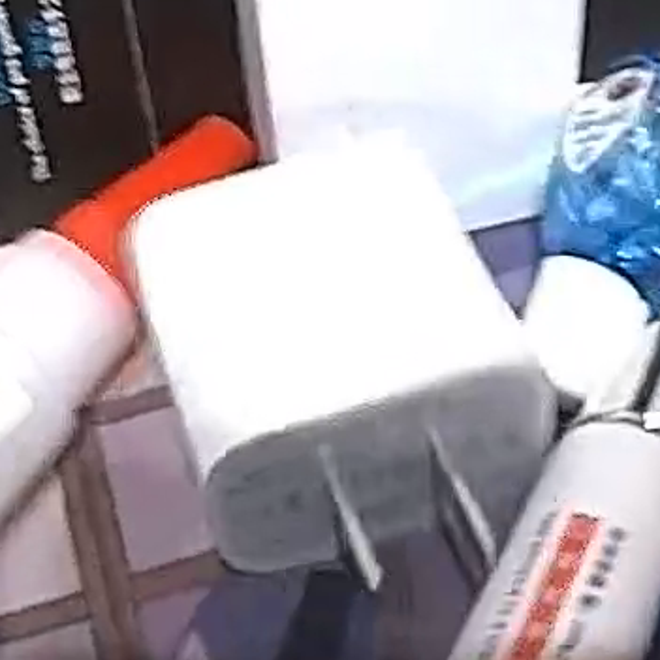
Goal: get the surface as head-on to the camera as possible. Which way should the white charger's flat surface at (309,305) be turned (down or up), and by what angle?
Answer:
Turn it down by 43 deg
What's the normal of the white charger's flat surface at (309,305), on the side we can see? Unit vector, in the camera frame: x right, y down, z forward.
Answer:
x=-0.09, y=-0.67, z=-0.74
